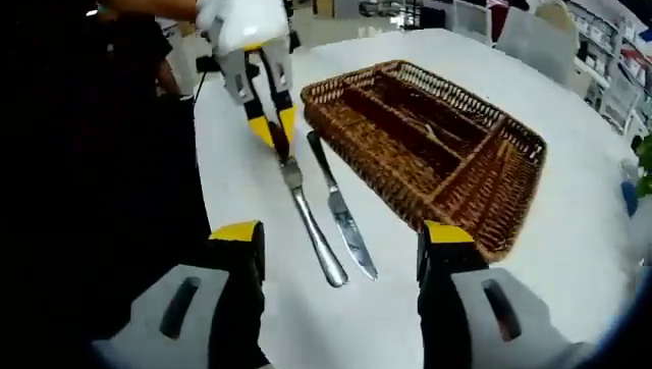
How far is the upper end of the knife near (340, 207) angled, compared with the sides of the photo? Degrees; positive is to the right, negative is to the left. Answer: -21
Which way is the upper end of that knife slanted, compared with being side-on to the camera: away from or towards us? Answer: away
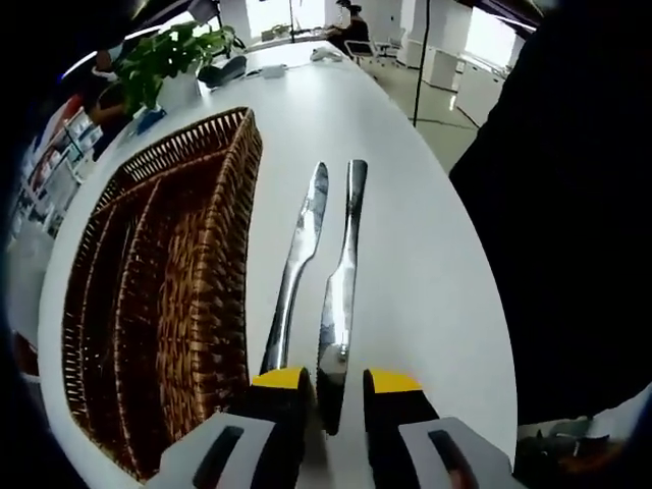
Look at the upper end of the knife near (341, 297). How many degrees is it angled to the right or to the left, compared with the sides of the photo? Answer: right by 8 deg
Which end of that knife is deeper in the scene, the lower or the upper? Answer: upper
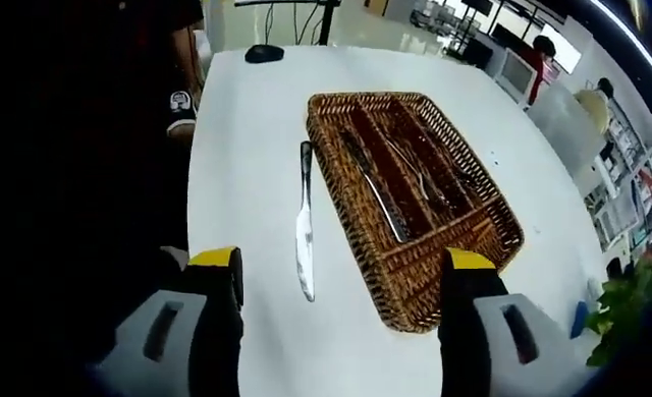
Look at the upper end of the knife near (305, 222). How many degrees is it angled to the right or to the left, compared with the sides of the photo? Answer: 0 deg
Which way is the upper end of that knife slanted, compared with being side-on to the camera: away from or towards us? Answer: away
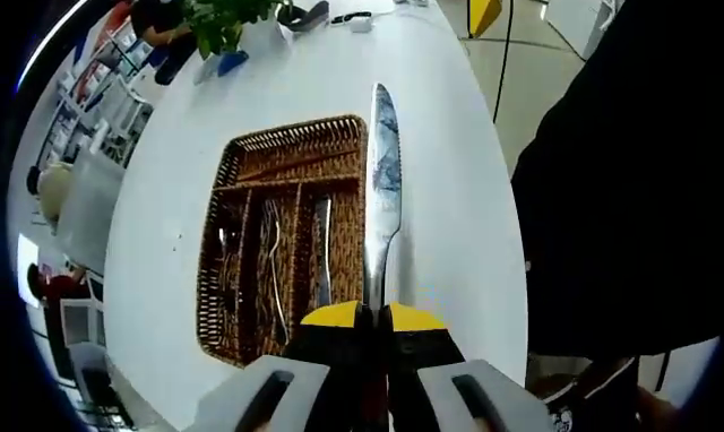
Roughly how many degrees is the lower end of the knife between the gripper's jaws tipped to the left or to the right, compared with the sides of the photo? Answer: left by 4 deg
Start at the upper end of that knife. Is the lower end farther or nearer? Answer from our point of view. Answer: nearer
